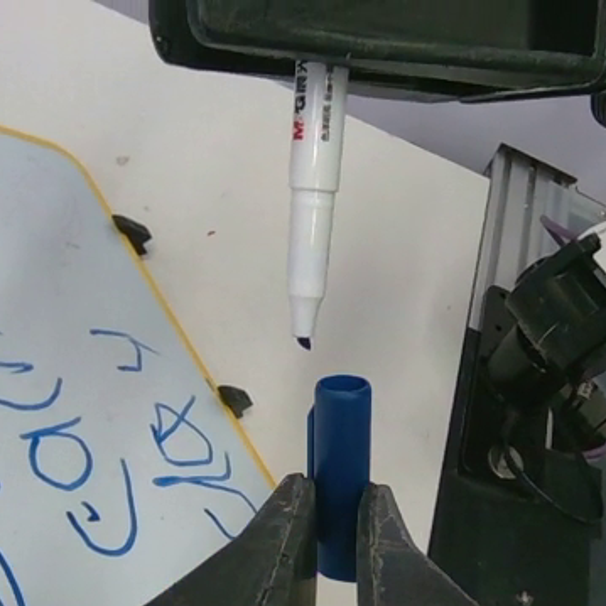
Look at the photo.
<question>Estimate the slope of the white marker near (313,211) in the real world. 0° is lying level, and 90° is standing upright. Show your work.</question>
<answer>Ends: lower (302,347); upper (325,63)
Axis, upper to lower (right, down, forward): x=-0.08, y=0.97, z=0.22
Up: x=0.27, y=-0.61, z=-0.75
Result: 51 degrees.</answer>
